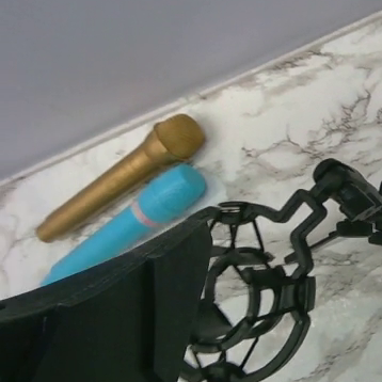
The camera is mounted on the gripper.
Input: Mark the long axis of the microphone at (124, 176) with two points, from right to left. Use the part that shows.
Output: (197, 123) and (40, 238)
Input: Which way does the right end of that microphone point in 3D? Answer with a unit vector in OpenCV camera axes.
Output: (0.69, -0.49, -0.54)
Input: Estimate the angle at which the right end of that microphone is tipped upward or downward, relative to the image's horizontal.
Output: Up by 36 degrees.
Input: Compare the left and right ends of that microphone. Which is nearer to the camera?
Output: Right.
